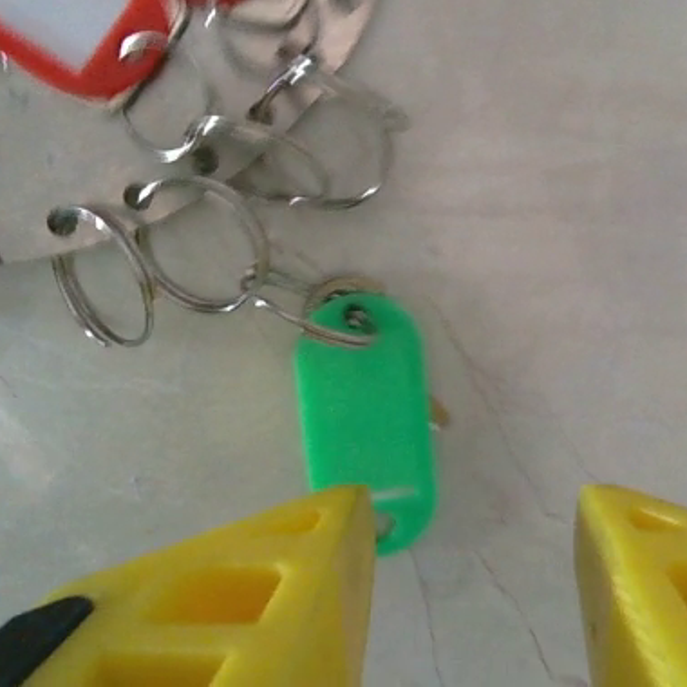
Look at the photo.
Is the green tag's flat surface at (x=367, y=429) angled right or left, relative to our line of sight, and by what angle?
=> right by 6 deg
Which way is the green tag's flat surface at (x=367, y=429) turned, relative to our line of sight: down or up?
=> down
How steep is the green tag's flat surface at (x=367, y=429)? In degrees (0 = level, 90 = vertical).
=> 4 deg
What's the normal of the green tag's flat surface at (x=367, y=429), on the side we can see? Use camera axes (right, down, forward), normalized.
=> [0.06, 0.17, -0.98]
